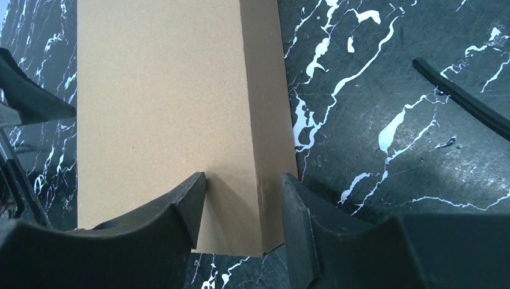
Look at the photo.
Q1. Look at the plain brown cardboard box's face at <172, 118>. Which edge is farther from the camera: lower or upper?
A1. the upper edge

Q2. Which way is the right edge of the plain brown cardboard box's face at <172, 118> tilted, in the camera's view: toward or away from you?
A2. toward me

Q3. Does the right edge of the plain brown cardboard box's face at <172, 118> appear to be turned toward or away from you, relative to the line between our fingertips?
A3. toward me

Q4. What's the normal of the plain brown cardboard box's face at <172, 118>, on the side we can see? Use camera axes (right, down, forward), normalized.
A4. (-0.51, -0.07, -0.86)

